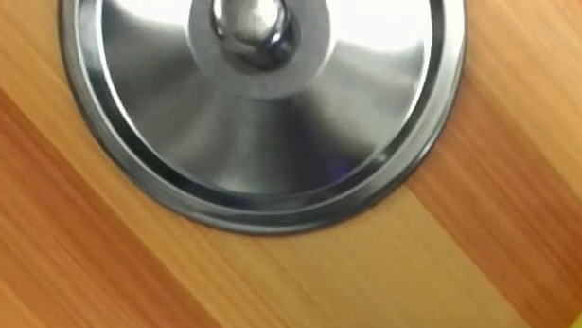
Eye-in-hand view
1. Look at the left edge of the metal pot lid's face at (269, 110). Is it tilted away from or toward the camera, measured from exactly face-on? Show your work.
Normal (right, down, forward): x=-0.24, y=-0.13, z=-0.96
Result: away from the camera
